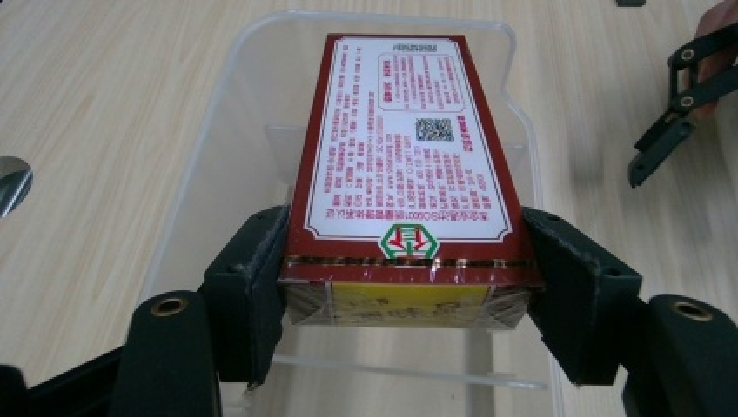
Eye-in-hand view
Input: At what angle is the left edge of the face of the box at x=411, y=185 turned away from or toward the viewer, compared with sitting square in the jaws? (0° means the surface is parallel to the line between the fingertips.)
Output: 0 degrees
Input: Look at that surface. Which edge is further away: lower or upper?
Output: upper
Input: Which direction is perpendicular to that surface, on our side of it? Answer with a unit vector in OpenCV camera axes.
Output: (0.00, -0.61, -0.79)
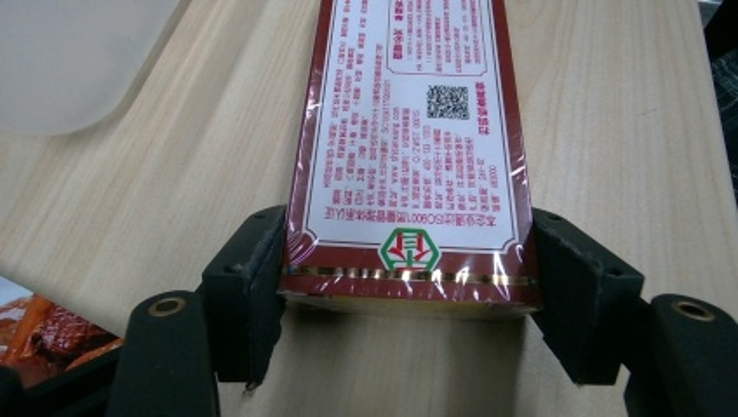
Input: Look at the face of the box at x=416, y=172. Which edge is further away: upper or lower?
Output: upper
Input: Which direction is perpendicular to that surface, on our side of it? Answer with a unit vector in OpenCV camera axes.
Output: (-0.01, -0.38, -0.92)
